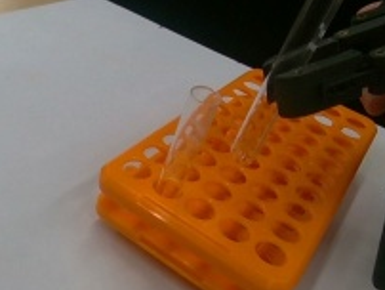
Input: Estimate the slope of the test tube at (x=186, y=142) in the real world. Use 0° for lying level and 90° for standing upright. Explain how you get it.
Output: Ends: lower (x=163, y=194); upper (x=210, y=88)
Axis, upper to lower (right, down, forward): x=-0.30, y=0.66, z=0.69
Up: x=0.27, y=-0.80, z=-0.54
Result: 78 degrees.
